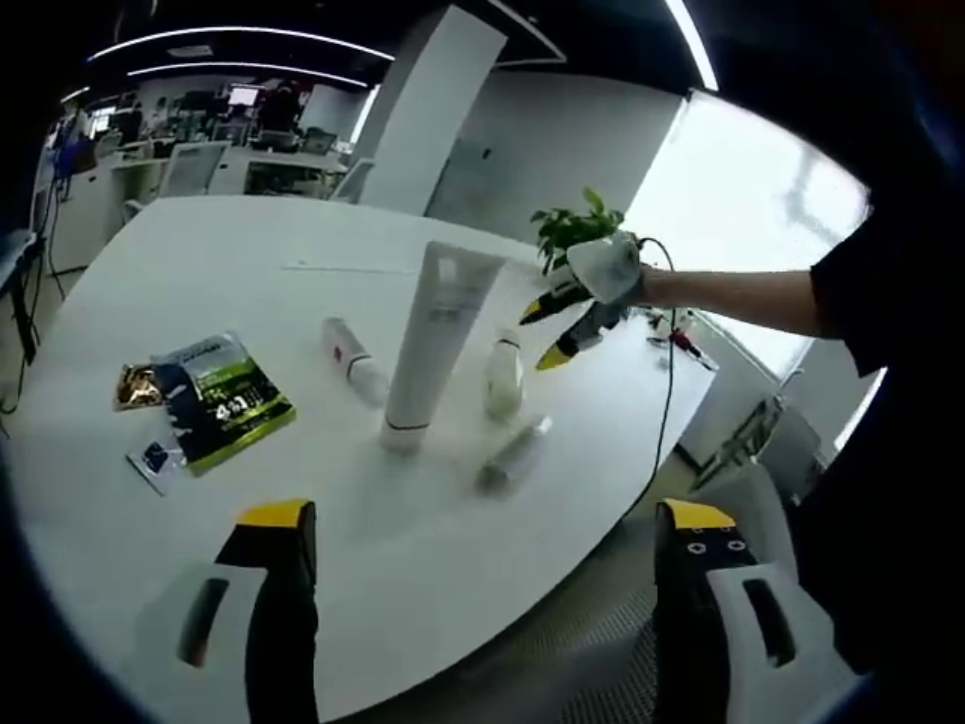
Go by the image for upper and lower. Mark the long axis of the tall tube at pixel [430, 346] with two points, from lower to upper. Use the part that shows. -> [394, 449] and [470, 245]
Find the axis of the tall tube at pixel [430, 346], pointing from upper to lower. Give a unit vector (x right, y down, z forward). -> (-0.39, 0.79, 0.47)
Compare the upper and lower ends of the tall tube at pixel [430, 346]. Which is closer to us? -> Upper
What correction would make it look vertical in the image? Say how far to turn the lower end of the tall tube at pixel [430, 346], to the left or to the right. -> Turn it right by 21°
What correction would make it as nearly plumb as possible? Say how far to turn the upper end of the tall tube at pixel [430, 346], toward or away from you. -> Turn it toward me by 2°
